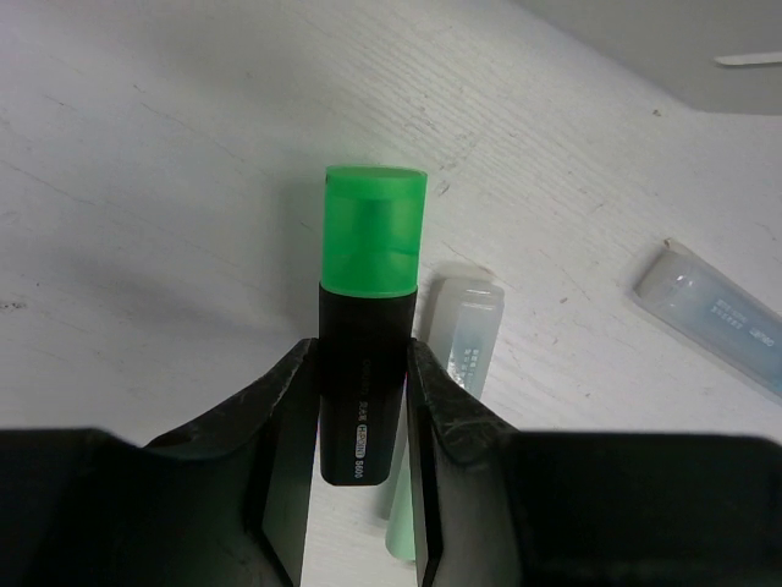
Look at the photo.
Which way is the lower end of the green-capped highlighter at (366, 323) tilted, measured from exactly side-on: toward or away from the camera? Away.
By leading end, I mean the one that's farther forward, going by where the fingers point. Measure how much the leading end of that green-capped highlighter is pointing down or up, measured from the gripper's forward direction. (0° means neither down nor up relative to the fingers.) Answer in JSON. {"direction": "up", "degrees": 64}
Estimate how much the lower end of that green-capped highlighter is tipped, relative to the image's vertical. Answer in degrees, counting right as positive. -4
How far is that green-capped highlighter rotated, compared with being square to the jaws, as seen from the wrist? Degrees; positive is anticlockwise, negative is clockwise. -5
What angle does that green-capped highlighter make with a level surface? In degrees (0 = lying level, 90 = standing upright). 3 degrees.
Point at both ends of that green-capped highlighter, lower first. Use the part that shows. (354, 486) and (378, 166)
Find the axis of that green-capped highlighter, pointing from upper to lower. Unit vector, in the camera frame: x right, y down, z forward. x=-0.09, y=0.91, z=0.40
